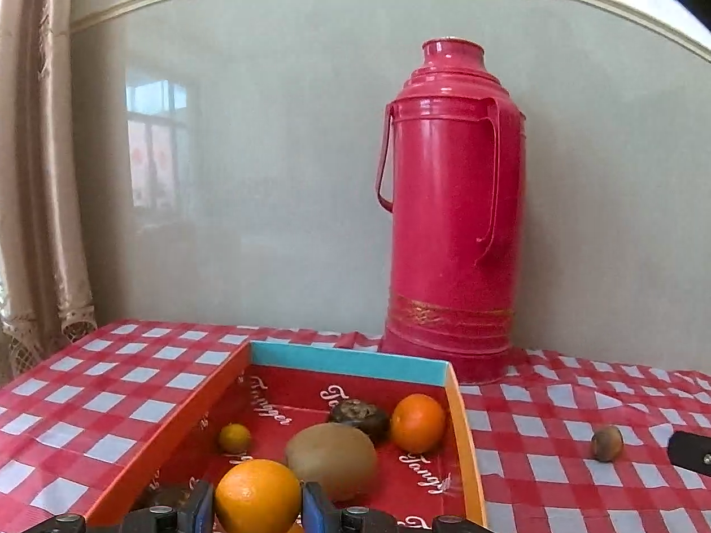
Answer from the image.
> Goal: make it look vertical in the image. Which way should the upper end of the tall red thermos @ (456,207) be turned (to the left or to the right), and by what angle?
0 degrees.
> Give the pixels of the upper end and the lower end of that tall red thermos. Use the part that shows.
(445,37) and (443,379)
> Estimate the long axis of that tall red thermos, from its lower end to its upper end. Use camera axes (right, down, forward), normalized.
(0.01, -0.98, -0.18)
